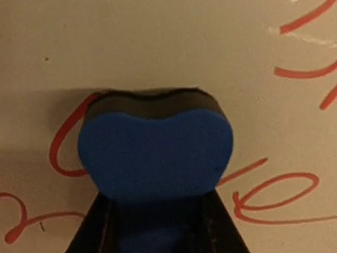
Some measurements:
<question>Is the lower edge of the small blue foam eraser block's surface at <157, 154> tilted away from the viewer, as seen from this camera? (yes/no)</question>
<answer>yes</answer>
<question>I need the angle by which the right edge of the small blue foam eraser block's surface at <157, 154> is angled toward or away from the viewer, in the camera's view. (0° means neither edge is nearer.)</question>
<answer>away by 3 deg</answer>
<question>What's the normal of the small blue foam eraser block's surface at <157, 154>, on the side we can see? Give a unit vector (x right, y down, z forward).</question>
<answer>[0.08, 0.39, -0.92]</answer>
